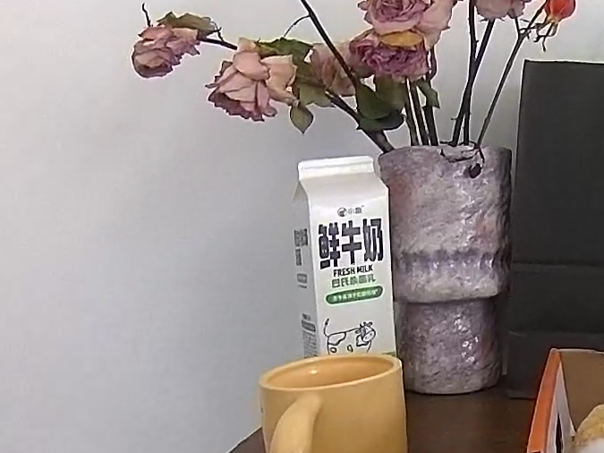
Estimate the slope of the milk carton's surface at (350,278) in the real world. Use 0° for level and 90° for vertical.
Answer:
89 degrees
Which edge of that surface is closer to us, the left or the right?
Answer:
left
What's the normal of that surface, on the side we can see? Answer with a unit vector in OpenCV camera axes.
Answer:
[0.21, -0.04, -0.98]
